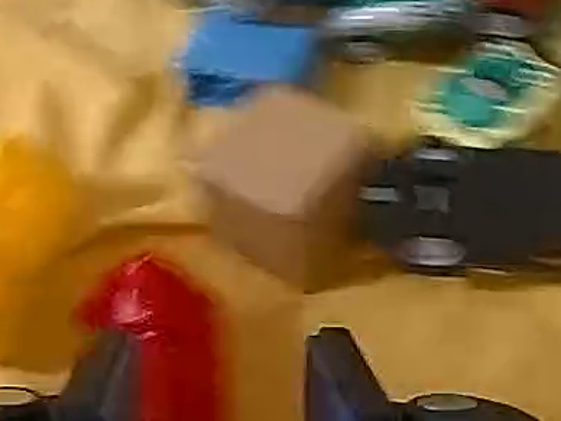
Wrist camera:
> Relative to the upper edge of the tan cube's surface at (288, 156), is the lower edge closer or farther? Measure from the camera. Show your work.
Normal (right, down, forward): (-0.15, -0.57, -0.81)
Result: Closer.
